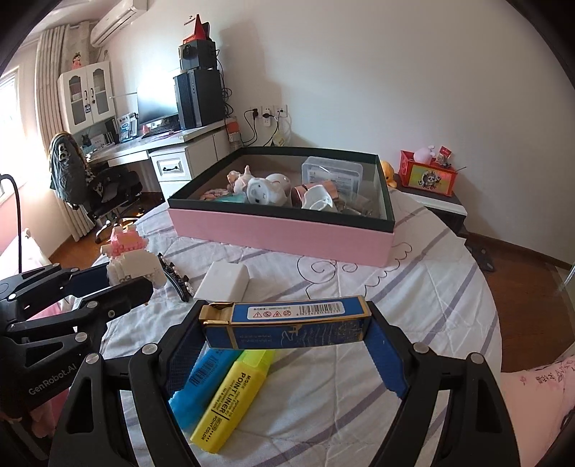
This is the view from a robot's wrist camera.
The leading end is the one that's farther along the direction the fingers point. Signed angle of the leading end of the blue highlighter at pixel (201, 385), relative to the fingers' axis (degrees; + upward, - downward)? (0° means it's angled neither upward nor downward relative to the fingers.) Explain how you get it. Ends: upper (227, 342); lower (175, 427)
Axis, lower to upper (right, down, forward): (0.38, -0.59, 0.72)
Fingers: (-0.02, -0.20, 0.98)
Result: 28
